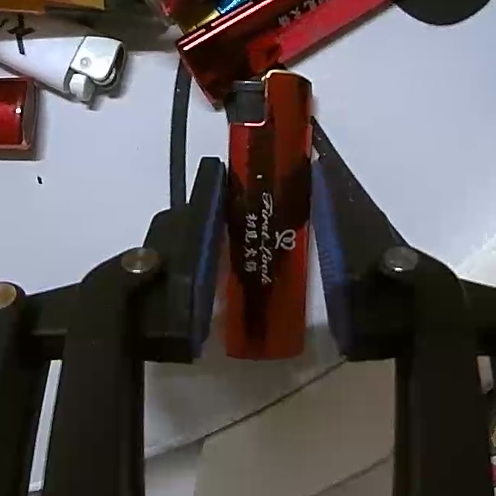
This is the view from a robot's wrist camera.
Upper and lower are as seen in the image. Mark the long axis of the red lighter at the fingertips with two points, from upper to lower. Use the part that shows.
(270, 69) and (263, 360)

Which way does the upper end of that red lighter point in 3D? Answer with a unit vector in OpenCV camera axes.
(0.02, -0.97, -0.24)

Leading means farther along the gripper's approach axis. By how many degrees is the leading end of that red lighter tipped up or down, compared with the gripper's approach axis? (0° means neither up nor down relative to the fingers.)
Up by 64 deg

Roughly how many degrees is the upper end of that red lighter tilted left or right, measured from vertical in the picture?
Right by 1 deg

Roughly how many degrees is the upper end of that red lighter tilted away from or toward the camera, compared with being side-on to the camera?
Toward by 11 deg

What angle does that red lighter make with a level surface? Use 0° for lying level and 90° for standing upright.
2 deg

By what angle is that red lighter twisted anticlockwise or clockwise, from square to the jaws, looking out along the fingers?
Clockwise by 1 deg

